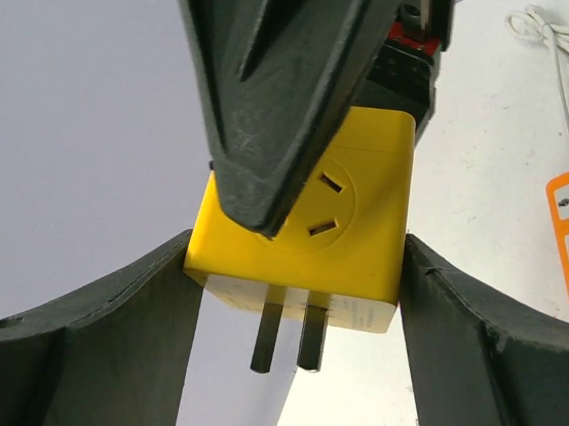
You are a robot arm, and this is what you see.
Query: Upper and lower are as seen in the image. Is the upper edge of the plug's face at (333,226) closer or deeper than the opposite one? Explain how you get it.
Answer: Normal (right, down, forward): [-0.12, -0.33, -0.93]
Result: deeper
